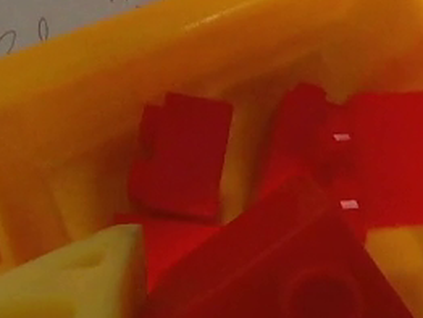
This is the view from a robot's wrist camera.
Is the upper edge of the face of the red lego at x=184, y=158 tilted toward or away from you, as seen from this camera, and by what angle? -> Away by 8°.
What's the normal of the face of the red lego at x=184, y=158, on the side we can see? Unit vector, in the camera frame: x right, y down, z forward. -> (0.04, -0.14, -0.99)
